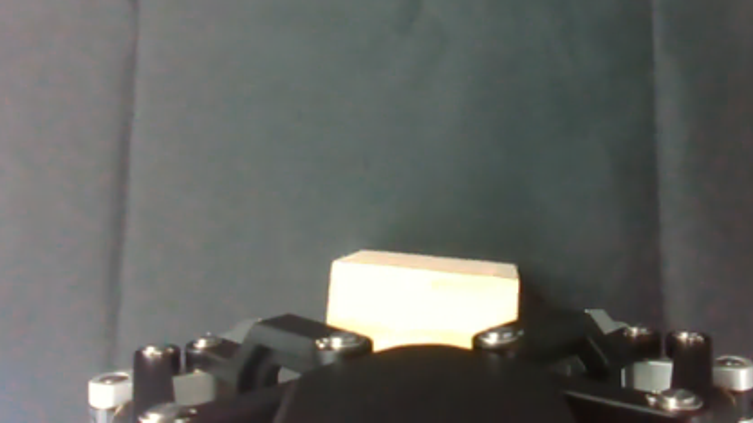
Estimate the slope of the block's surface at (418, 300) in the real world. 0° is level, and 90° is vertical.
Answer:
1 degree
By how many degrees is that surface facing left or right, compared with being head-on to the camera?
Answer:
Left by 6 degrees
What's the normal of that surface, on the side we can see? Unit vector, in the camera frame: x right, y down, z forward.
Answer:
(-0.15, 0.02, -0.99)
